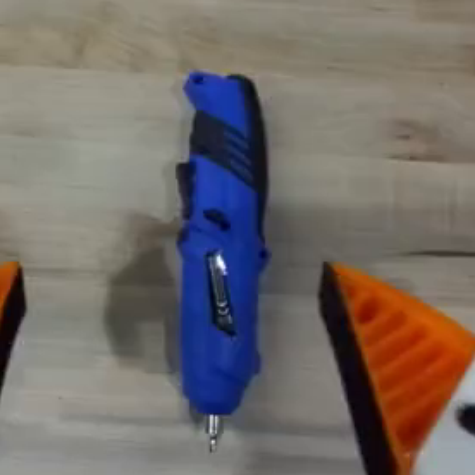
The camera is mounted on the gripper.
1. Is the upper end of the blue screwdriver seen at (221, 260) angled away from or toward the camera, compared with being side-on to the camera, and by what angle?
Away from the camera by 3 degrees.
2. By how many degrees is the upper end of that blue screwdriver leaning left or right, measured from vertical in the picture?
Right by 2 degrees.
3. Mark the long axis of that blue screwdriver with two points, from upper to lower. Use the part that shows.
(228, 73) and (213, 450)
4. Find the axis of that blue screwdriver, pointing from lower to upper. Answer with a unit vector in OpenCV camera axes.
(0.04, -1.00, 0.08)
